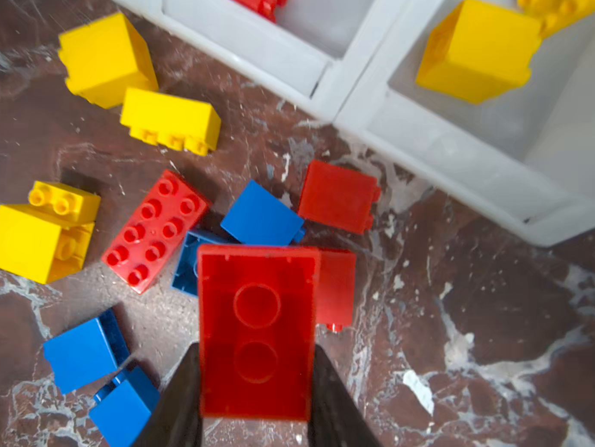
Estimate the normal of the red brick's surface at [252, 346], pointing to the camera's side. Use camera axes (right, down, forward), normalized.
x=0.16, y=0.21, z=-0.96
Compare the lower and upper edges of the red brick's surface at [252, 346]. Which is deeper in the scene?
lower
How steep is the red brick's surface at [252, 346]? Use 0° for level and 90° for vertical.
9°
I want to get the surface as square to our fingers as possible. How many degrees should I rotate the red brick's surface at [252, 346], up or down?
turn it 21° down
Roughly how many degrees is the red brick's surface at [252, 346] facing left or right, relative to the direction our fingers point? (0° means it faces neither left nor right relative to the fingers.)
0°
